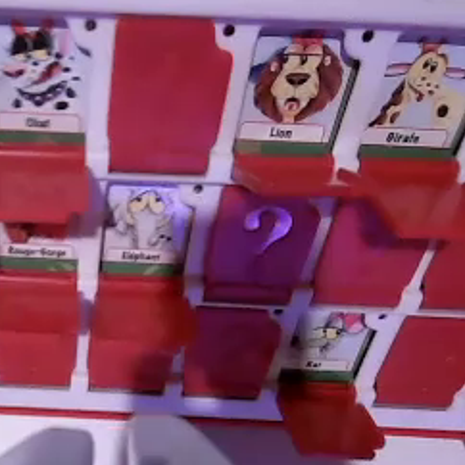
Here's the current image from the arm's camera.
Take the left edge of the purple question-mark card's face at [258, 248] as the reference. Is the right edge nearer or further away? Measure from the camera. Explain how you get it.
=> Normal (right, down, forward): x=0.17, y=0.51, z=-0.85
Result: further away
